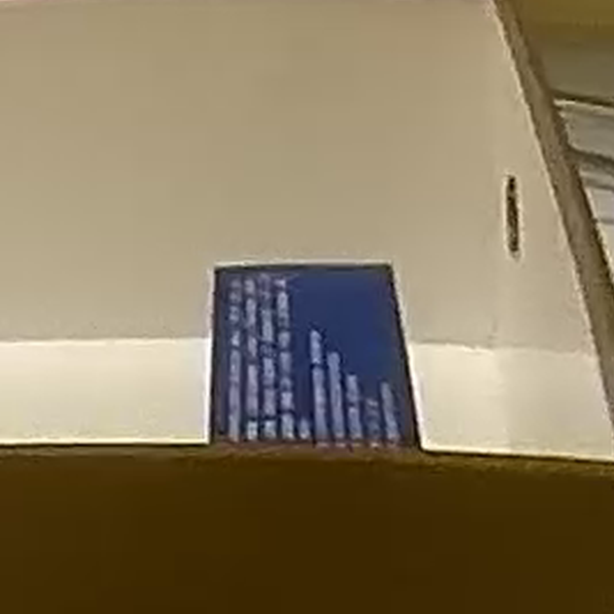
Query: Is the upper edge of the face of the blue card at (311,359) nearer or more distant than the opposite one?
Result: More distant.
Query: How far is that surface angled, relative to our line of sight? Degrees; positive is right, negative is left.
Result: -1
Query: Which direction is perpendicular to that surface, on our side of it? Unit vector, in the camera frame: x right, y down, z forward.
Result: [-0.02, -0.89, -0.46]
